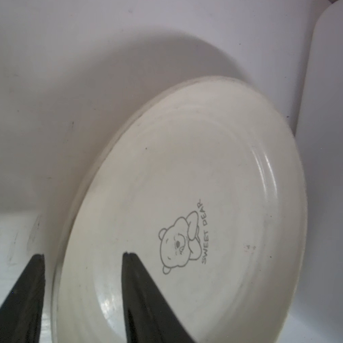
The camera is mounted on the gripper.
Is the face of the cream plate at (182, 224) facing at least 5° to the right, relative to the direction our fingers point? Yes.
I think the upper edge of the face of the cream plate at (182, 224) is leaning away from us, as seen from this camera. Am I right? No.
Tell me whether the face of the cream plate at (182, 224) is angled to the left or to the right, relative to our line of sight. Right.
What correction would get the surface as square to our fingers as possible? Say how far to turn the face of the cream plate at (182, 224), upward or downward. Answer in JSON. {"turn": "down", "degrees": 21}
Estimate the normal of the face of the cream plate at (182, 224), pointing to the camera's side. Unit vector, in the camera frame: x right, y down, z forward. x=0.67, y=0.20, z=-0.72
